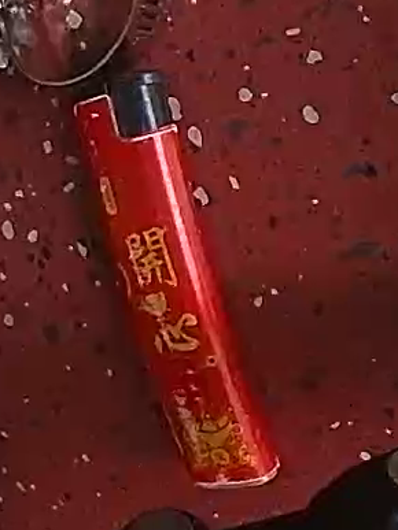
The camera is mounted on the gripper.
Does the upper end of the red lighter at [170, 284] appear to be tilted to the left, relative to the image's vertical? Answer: yes
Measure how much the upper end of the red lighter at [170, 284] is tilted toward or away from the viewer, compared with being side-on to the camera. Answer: 11° toward the viewer
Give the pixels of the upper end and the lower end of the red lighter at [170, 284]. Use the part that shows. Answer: [119, 74] and [240, 489]
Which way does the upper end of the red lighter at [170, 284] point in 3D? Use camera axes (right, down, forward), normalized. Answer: x=-0.26, y=-0.95, z=-0.17
